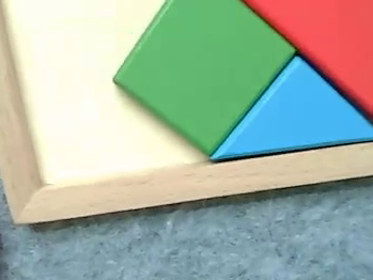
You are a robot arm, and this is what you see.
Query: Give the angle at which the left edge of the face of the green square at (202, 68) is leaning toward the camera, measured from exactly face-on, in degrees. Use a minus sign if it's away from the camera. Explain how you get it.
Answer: Normal (right, down, forward): [0.11, 0.14, -0.98]
Result: 8
